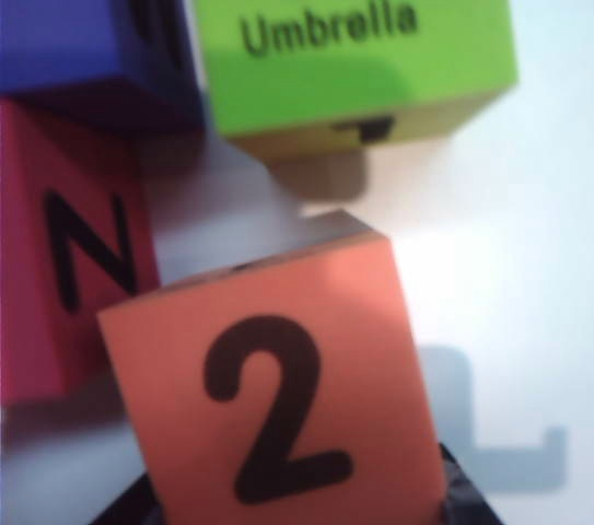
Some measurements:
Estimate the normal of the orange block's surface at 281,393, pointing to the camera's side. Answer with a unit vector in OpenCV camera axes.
x=-0.08, y=0.11, z=-0.99
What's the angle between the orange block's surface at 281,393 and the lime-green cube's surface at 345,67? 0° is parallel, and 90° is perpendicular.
1°
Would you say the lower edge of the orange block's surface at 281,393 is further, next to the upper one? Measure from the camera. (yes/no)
yes
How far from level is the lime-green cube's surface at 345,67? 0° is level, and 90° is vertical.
1°
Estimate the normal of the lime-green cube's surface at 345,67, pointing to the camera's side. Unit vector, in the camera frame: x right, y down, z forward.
x=-0.07, y=0.10, z=-0.99
